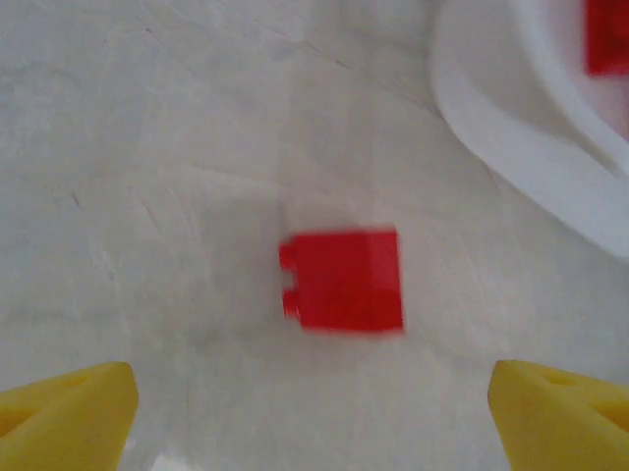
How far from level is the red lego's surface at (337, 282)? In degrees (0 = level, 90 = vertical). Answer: 38°
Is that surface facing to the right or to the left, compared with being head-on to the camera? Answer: left
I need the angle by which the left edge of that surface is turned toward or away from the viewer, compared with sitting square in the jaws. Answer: 29° away
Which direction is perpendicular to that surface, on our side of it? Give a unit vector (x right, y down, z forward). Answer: [-0.47, 0.06, -0.88]
